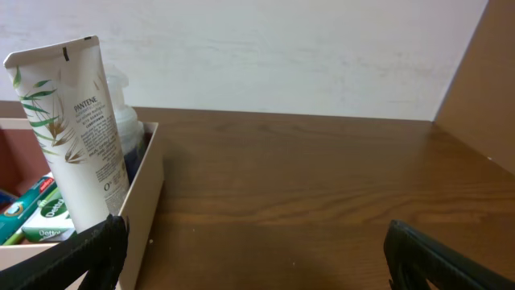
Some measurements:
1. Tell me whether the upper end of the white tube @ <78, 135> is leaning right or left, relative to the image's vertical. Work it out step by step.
Ends: upper <50, 37>; lower <104, 223>
Result: left
